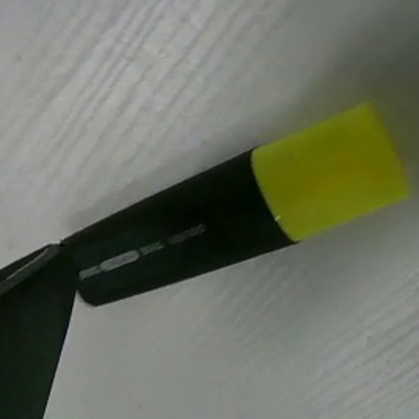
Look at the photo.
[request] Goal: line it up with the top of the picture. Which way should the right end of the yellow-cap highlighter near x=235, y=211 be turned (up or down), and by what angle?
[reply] Turn it 22° down.
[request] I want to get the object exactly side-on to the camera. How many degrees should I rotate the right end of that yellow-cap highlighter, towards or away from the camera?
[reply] Turn it 31° away from the camera.
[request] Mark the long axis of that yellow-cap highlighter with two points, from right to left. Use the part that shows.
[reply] x=393, y=148 and x=73, y=277
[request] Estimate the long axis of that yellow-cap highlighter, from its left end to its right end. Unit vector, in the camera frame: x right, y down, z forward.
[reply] x=0.80, y=-0.33, z=-0.51
